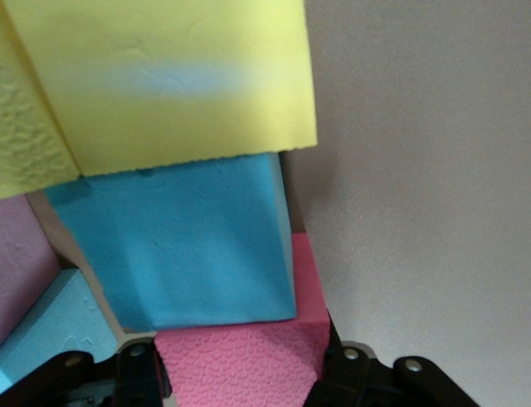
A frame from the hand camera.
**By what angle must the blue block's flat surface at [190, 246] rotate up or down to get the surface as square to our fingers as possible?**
turn it up by 23°

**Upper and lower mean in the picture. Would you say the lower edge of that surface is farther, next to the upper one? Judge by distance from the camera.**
yes

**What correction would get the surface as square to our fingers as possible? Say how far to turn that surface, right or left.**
turn it right by 2°

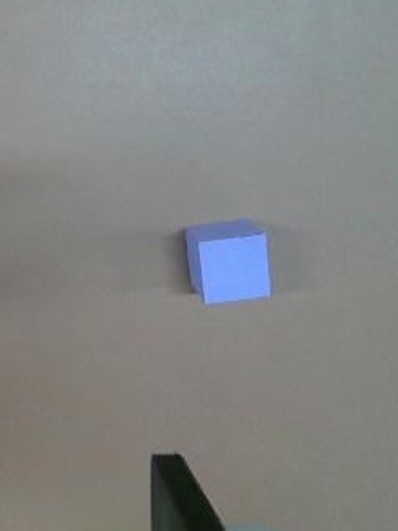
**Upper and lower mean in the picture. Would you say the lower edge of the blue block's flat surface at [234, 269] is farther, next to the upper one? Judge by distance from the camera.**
yes

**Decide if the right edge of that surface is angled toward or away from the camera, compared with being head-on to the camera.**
away from the camera

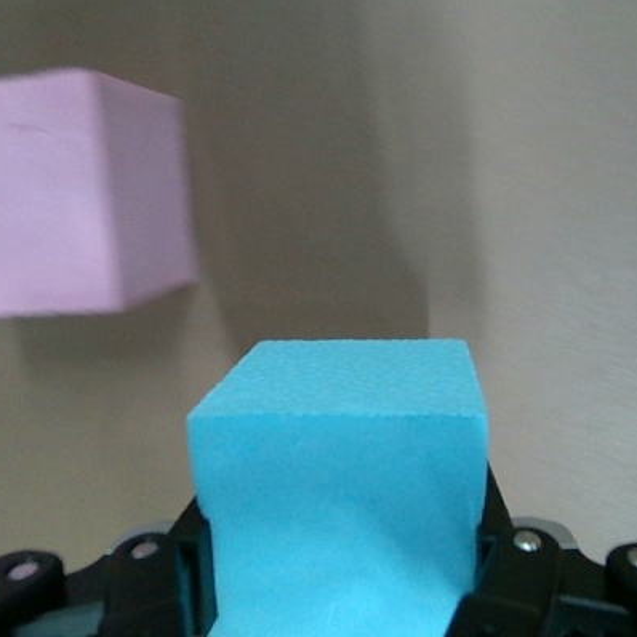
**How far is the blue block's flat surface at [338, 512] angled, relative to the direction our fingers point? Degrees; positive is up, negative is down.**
0

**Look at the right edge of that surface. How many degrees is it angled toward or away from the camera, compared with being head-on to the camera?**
toward the camera by 7°

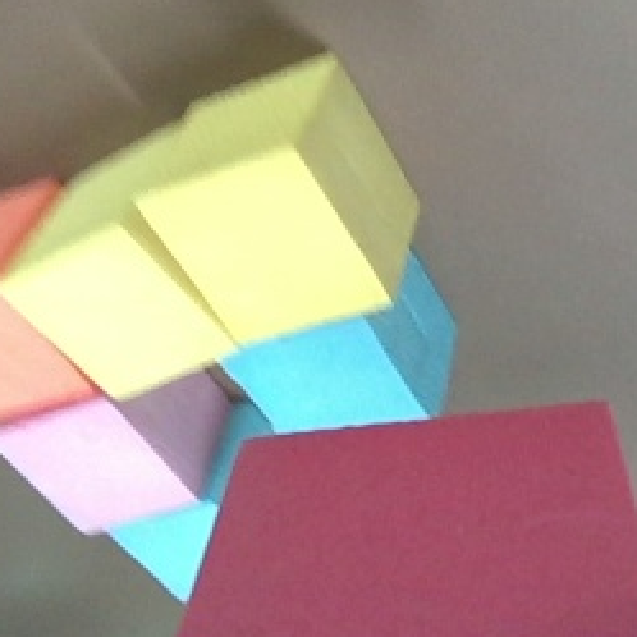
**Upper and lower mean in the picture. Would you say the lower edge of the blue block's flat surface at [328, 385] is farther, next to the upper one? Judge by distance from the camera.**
yes

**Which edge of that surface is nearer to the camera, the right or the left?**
the right edge

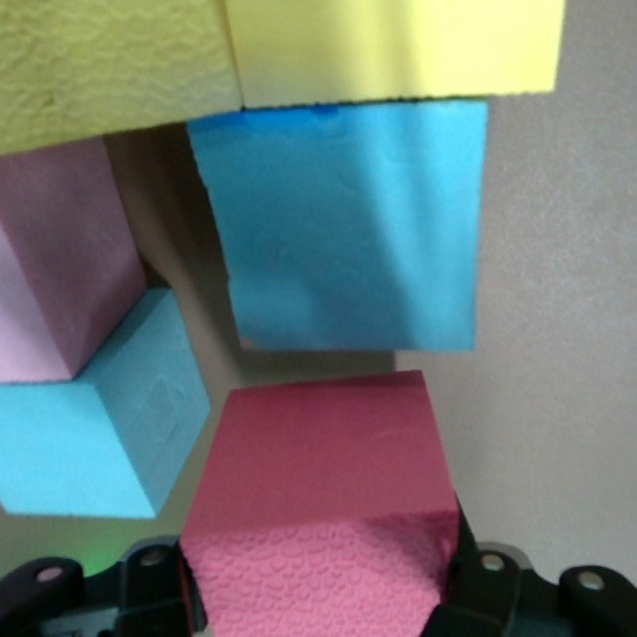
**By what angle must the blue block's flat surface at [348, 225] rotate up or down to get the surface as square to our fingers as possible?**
turn it up by 28°

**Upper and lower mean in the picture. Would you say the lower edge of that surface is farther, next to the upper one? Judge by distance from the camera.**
yes

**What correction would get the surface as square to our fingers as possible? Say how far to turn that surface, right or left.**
turn it right by 7°

